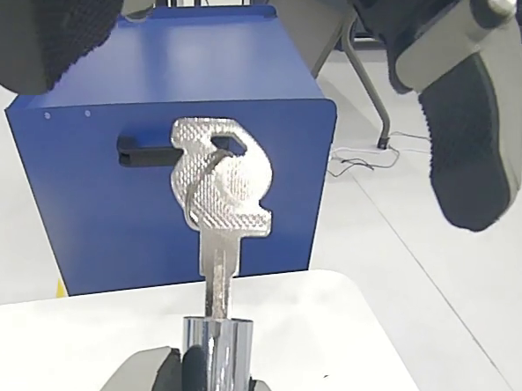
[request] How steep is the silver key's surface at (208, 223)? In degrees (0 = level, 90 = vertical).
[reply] 50 degrees
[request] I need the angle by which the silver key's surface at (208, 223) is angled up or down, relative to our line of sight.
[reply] up by 11 degrees
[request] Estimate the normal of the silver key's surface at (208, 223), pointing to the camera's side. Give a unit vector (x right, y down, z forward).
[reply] [0.17, -0.24, -0.95]
